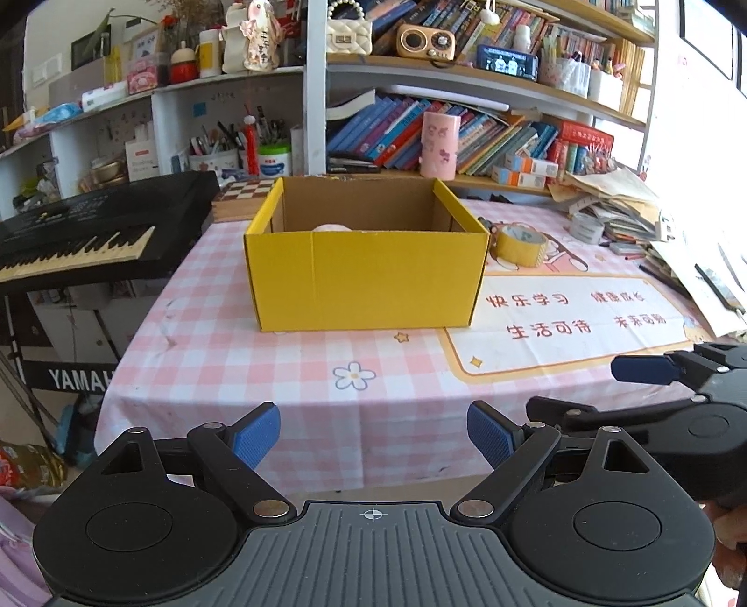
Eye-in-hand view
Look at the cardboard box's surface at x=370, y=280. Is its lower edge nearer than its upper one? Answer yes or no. no
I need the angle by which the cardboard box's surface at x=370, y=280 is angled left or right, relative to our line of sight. 5 deg right
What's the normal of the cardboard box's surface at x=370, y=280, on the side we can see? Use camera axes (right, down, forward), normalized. x=0.08, y=0.59, z=-0.80
